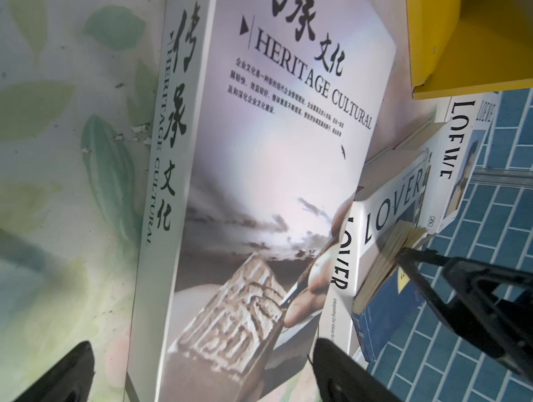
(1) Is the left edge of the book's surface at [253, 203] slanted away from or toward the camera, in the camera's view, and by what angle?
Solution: 49° toward the camera
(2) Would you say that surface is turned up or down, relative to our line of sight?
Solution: down
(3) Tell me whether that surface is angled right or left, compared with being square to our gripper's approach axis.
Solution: right
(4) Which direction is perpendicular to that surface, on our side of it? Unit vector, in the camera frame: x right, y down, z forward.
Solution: (0.77, 0.21, -0.61)
